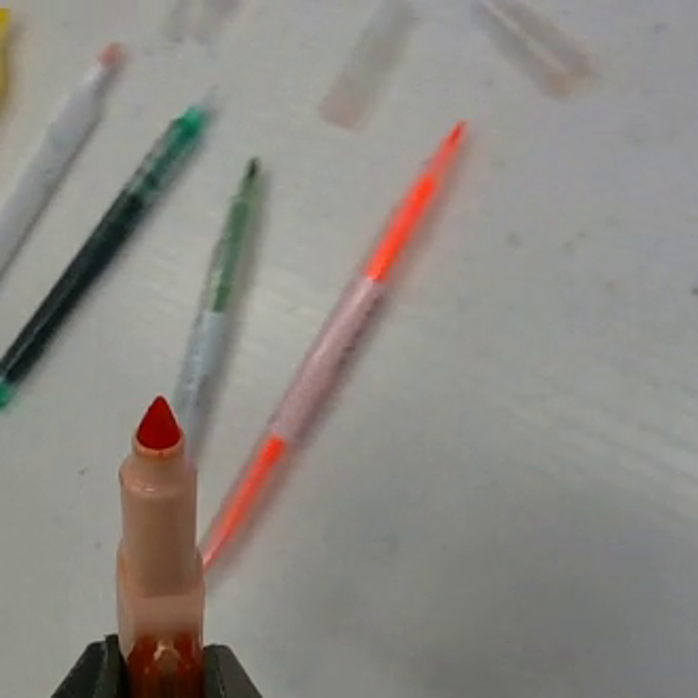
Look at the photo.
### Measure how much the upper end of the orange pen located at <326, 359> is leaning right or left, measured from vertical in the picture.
Right by 30°.

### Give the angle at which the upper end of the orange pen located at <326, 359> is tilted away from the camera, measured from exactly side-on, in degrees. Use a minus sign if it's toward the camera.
0

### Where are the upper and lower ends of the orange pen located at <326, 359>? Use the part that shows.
<462, 123> and <206, 565>

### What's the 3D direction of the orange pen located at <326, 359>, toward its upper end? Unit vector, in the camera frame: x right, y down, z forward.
[0.50, -0.87, 0.02]

